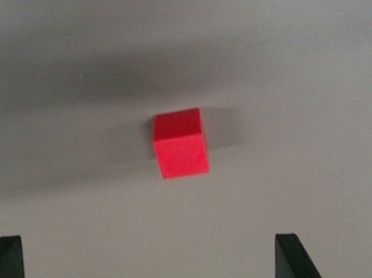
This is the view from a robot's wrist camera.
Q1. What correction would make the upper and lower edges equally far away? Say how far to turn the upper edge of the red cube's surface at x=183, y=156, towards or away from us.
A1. Turn it 36° away from us.

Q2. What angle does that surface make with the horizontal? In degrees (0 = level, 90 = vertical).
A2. 2°.

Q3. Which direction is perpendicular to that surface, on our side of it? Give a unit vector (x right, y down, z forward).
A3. [0.02, 0.56, -0.83]

